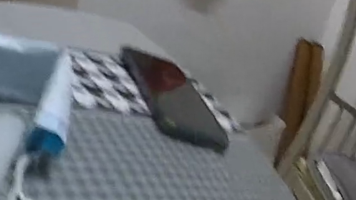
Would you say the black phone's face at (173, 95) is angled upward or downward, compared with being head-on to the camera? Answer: Up
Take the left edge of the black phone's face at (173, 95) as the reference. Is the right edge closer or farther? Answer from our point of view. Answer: Farther
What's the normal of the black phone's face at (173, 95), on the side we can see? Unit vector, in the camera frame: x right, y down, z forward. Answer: [0.42, -0.84, -0.34]
